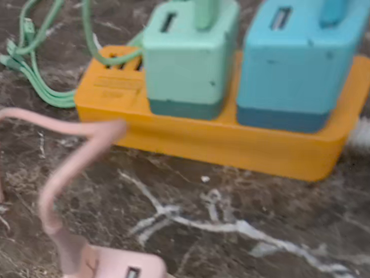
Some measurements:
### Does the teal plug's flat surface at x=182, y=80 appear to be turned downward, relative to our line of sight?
Yes.

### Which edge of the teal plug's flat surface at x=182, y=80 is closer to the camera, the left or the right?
Right.

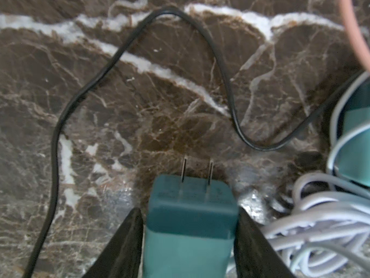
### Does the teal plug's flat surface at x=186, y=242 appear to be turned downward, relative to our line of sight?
Yes.

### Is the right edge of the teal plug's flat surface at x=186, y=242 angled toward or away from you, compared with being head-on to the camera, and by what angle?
3 degrees away.

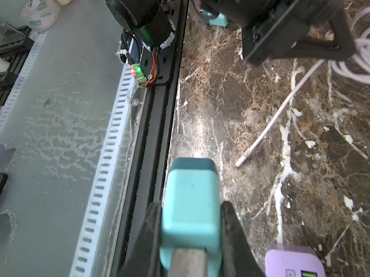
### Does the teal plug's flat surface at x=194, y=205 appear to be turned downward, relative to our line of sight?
No.

